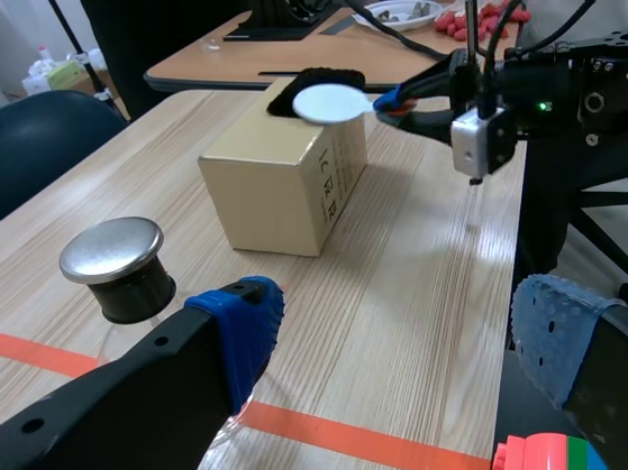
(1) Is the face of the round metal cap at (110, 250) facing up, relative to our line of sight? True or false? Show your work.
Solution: Normal (right, down, forward): x=-0.11, y=-0.77, z=-0.62
Result: true
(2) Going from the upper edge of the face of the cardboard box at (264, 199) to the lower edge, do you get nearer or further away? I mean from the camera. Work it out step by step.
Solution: Normal (right, down, forward): x=-0.34, y=0.62, z=-0.71
Result: further away
